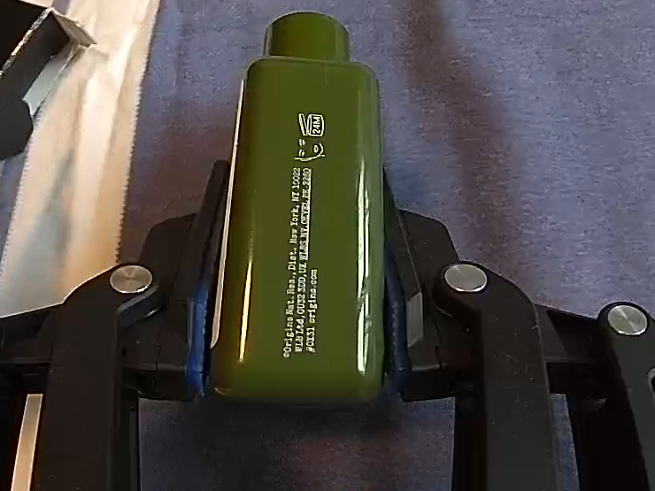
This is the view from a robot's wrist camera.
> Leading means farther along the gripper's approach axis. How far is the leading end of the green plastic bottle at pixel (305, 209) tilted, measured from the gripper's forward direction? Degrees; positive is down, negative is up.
-33
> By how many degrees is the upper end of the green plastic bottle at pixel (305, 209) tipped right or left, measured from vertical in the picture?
2 degrees right
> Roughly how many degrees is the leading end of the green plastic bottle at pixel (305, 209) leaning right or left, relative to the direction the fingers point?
3 degrees right
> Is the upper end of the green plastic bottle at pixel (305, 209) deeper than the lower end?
yes
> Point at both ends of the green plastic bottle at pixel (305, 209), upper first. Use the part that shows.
(310, 12) and (297, 403)
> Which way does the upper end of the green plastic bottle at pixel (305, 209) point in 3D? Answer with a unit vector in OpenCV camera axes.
x=0.01, y=-0.93, z=0.37
